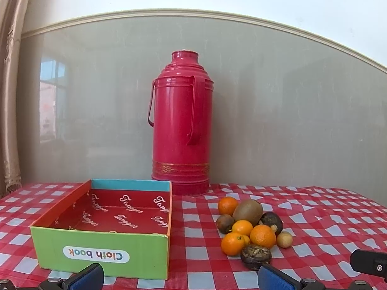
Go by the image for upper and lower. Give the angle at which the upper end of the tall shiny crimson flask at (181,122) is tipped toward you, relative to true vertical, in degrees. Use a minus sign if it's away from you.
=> 0
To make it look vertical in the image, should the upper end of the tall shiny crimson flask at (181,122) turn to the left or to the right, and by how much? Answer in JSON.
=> {"turn": "right", "degrees": 1}
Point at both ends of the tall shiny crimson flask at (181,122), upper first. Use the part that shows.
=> (180,50) and (182,195)
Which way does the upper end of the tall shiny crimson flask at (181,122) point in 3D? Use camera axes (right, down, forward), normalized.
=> [0.00, -1.00, -0.09]
